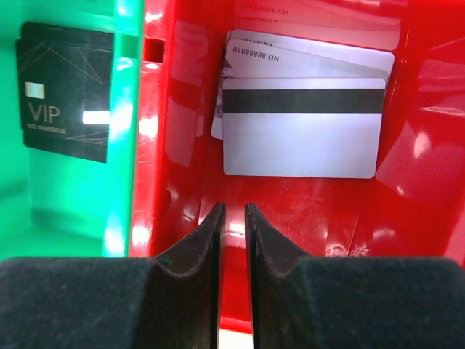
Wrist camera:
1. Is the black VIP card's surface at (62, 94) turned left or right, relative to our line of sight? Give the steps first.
Normal (right, down, forward): [-0.12, 0.29, -0.95]
Result: left
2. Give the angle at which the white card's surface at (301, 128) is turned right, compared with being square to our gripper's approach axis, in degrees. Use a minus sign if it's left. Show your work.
Normal (right, down, forward): [-0.14, 0.26, -0.96]
Fingers: [0.01, -0.77, 0.64]
Result: -8
